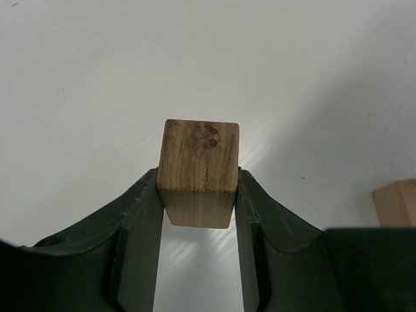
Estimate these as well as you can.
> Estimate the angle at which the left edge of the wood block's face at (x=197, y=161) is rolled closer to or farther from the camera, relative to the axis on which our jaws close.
Closer by 1°.
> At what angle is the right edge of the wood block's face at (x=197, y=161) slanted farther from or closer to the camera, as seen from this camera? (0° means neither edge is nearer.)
Closer by 2°.
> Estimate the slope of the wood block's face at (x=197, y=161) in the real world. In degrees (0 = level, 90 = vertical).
8°.
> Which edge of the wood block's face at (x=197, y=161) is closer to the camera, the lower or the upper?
Lower.
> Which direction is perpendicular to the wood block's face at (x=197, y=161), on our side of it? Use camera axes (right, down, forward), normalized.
[0.00, -0.42, -0.91]
